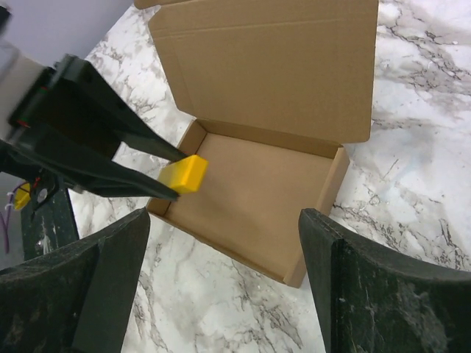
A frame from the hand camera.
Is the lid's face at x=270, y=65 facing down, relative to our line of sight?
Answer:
yes
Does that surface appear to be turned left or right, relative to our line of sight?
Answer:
left
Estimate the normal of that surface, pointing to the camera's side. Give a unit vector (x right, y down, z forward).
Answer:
(-0.62, 0.58, -0.53)
